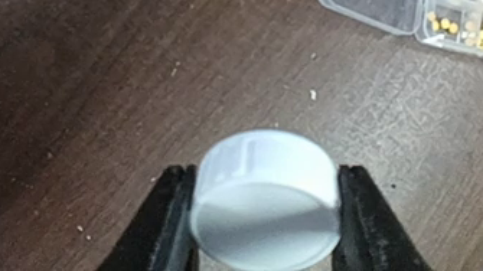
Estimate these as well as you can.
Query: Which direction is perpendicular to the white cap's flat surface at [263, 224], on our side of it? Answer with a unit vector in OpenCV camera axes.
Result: [-0.06, 0.62, -0.79]
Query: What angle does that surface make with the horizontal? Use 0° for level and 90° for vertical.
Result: 36°
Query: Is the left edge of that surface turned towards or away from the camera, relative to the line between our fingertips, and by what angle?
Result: 1° away
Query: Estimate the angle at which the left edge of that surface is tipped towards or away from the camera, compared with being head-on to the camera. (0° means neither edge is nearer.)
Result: 1° away
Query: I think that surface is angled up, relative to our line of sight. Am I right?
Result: no
